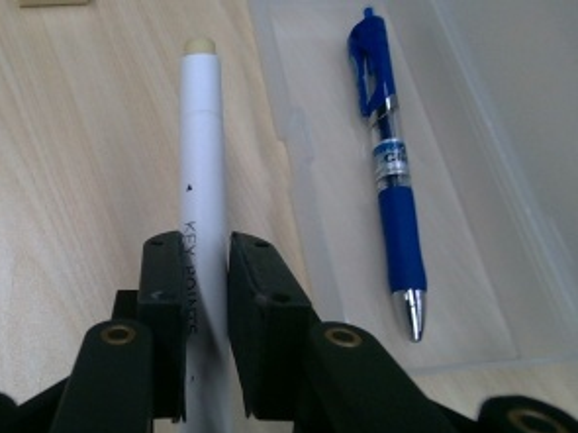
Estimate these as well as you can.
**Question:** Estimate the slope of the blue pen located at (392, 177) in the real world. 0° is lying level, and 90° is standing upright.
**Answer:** 1 degree

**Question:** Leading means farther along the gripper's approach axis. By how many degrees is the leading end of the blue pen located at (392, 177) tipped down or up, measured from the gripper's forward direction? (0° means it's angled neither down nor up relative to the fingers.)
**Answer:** 49 degrees up

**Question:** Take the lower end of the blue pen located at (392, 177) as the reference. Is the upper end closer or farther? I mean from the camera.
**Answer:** Farther

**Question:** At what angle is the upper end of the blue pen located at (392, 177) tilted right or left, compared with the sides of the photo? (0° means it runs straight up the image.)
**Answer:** 9 degrees left

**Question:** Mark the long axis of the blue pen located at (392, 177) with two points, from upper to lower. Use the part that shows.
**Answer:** (365, 9) and (417, 341)

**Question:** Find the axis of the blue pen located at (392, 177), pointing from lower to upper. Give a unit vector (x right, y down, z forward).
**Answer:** [-0.04, -0.90, 0.43]

